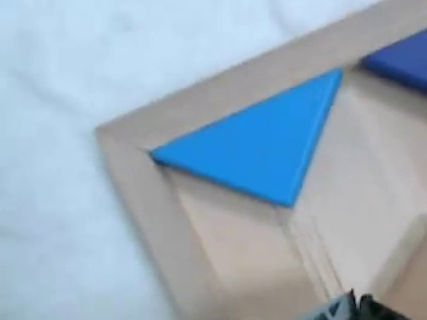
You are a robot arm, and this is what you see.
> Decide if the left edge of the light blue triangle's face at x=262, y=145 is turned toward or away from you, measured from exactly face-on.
Away from me.
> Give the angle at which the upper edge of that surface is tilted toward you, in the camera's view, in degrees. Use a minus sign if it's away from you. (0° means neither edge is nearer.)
-5
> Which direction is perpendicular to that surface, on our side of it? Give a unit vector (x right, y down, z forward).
(-0.25, -0.06, -0.97)
